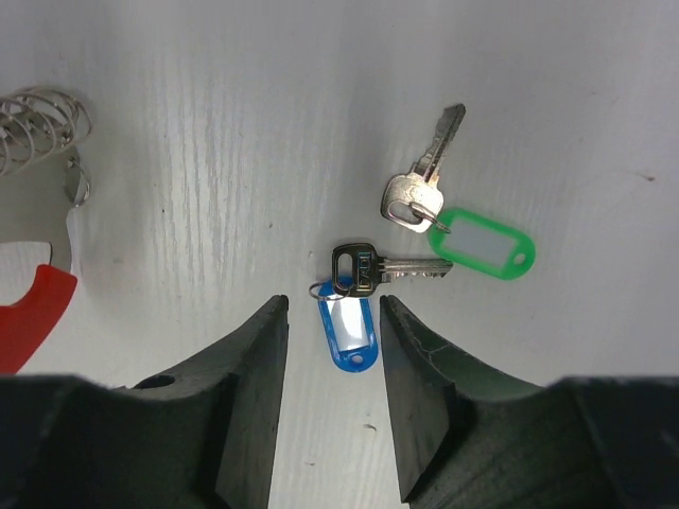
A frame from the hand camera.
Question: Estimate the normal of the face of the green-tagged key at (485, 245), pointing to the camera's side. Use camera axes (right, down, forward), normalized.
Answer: [0.04, 0.37, -0.93]

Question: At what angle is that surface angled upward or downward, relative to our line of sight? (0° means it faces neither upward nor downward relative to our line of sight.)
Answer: down by 22 degrees

